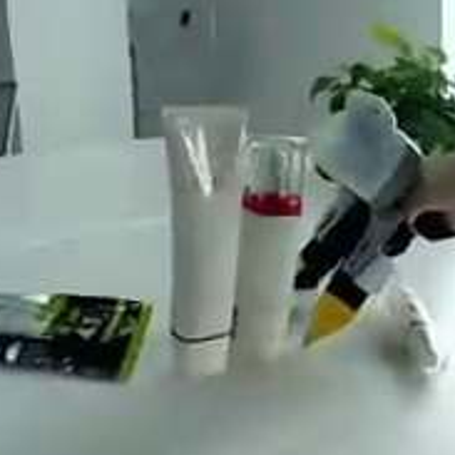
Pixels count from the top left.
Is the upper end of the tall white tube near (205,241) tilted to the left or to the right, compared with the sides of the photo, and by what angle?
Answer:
To the right by 1°.
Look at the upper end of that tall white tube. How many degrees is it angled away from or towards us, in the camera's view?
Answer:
Towards us by 21°.
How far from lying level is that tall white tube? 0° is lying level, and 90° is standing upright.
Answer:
88°.
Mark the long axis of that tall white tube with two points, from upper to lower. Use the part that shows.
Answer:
(203,105) and (198,378)
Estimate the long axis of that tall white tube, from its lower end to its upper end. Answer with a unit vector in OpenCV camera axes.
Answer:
[0.06, -0.95, -0.30]
